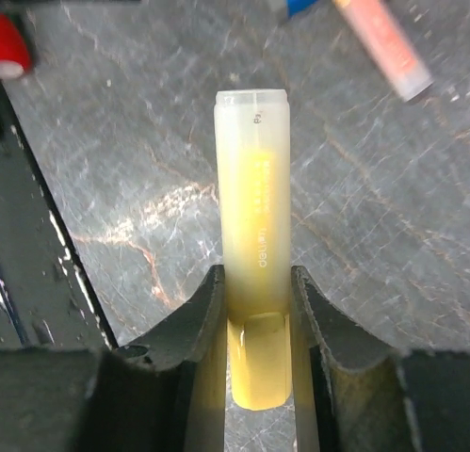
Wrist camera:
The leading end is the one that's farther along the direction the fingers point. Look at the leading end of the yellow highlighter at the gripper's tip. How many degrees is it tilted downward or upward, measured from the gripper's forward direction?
56° up
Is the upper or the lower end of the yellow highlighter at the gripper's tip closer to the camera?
upper
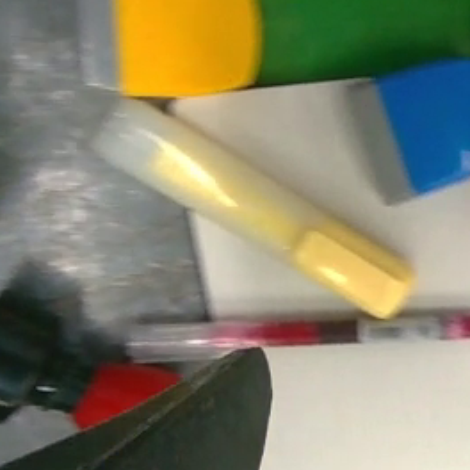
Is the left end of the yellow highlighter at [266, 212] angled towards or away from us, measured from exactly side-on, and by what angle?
2° towards
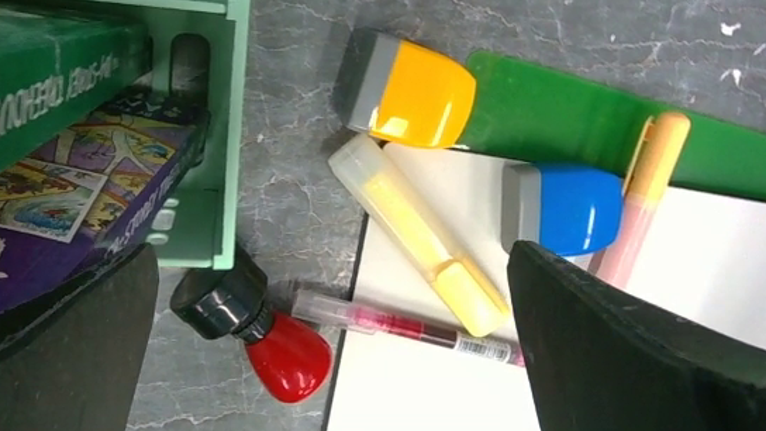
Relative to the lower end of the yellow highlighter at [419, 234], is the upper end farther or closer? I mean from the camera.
closer
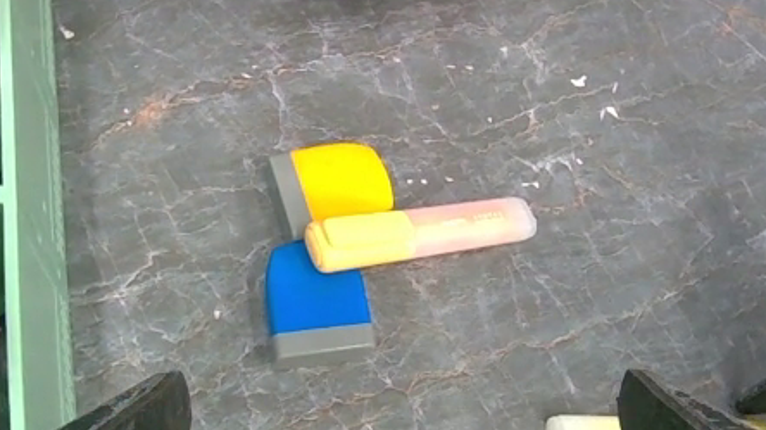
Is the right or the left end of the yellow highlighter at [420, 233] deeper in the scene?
right
